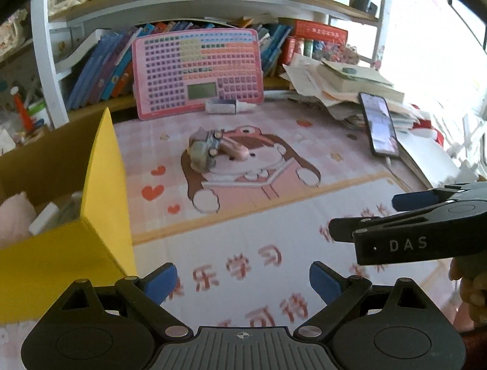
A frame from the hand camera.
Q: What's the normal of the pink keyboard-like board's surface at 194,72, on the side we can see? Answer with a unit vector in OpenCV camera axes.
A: x=0.33, y=0.26, z=-0.91
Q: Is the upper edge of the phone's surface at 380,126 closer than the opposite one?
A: No.
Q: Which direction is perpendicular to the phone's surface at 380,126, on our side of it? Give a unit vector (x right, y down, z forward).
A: x=-0.02, y=-0.30, z=-0.96
